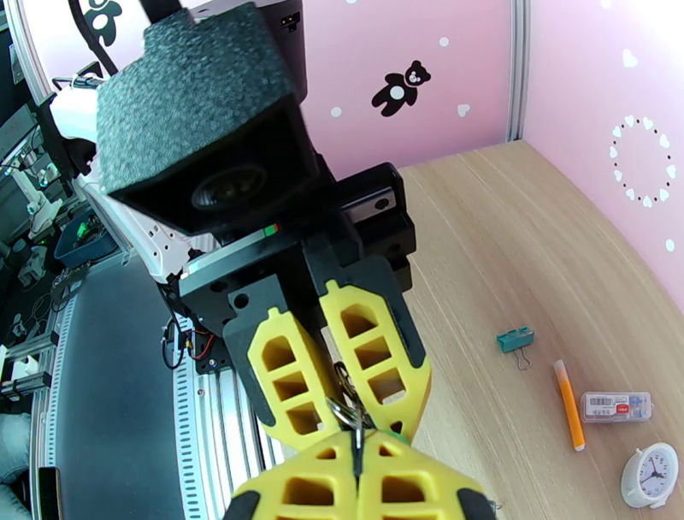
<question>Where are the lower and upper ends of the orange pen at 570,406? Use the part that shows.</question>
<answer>580,451 and 557,360</answer>
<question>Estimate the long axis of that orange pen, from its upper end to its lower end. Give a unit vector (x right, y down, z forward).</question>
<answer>[-0.01, 0.72, -0.70]</answer>
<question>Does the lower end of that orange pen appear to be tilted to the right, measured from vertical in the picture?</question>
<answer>Yes.</answer>
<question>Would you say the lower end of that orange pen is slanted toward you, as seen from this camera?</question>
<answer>Yes.</answer>
